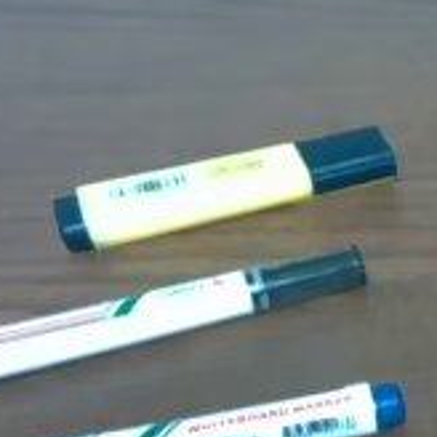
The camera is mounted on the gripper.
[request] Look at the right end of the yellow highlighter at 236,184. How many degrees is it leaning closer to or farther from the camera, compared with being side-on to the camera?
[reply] farther from the camera by 4 degrees
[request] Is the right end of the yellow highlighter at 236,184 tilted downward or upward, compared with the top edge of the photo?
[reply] upward
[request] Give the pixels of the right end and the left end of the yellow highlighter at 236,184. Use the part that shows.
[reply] 392,147 and 58,227
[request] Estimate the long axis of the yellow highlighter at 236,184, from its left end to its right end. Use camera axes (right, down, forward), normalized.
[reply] [0.96, -0.29, 0.04]
